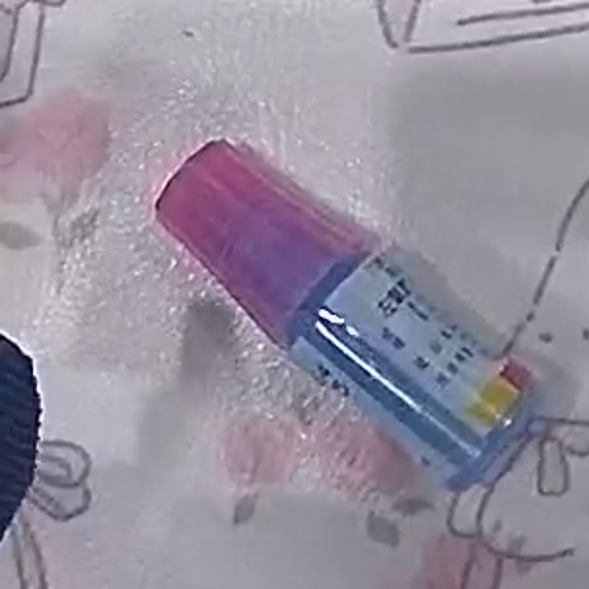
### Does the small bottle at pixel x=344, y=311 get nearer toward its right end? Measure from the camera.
Yep.

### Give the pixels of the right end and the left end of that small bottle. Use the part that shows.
x=507, y=456 and x=185, y=160

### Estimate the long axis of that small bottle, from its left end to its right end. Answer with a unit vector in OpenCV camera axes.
[0.71, 0.67, -0.22]

